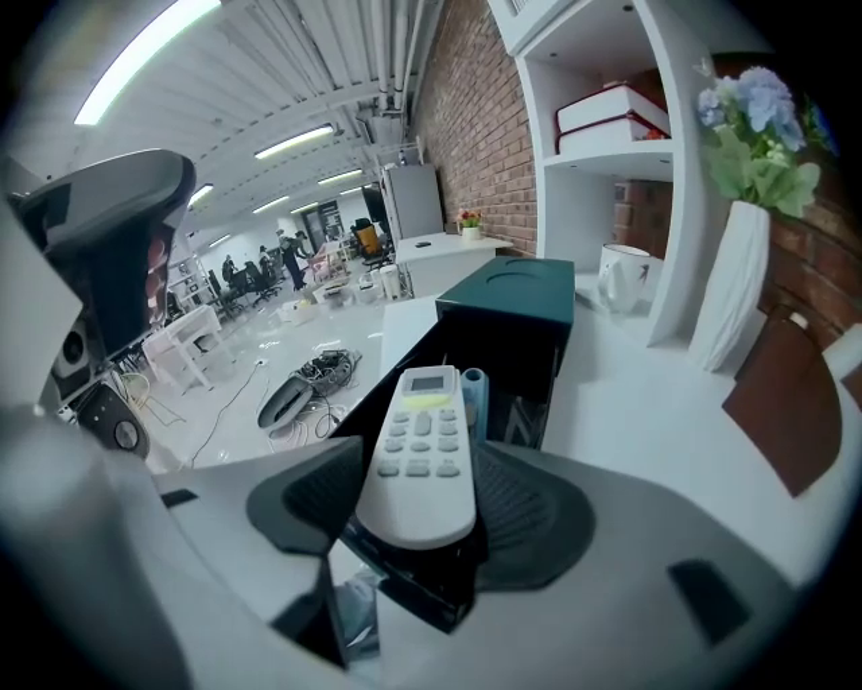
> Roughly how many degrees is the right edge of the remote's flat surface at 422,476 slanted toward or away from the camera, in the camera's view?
Toward the camera by 4°
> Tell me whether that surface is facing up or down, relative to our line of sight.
Up
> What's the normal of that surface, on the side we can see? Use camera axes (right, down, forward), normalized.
[-0.05, -0.89, -0.45]
